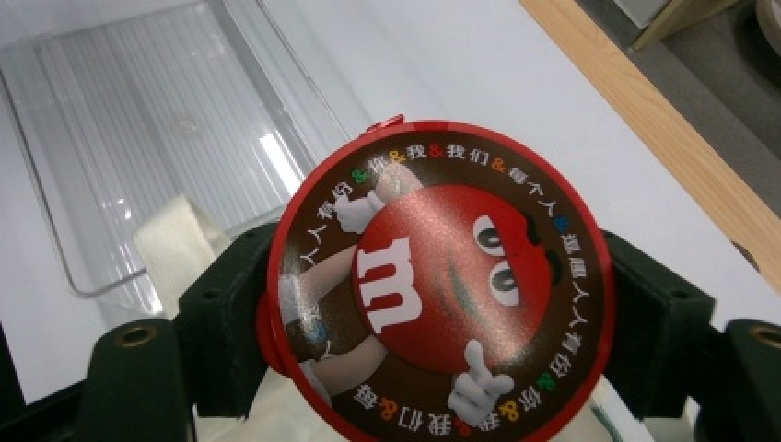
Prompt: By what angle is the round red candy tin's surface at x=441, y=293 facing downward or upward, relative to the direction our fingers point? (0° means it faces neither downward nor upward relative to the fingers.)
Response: 29° up.

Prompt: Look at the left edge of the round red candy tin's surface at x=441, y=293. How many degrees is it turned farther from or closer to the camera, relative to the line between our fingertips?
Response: 1° closer.

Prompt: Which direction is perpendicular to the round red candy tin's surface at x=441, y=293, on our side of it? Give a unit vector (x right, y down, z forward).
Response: (0.03, -0.21, -0.98)

